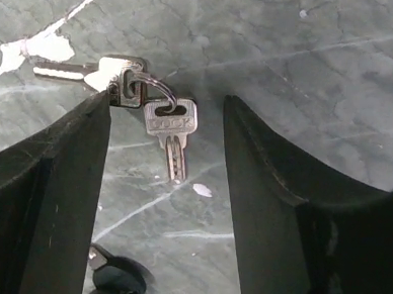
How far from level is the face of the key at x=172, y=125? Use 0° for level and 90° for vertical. 11 degrees
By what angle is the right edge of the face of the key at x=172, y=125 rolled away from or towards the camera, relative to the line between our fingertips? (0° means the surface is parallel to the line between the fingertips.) 1 degree towards
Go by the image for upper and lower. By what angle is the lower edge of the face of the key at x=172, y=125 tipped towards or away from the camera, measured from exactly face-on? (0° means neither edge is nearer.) 43 degrees away
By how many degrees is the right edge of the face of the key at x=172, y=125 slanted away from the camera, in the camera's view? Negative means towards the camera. -3
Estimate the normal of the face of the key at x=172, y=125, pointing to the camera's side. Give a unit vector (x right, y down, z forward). [0.01, 0.72, -0.70]
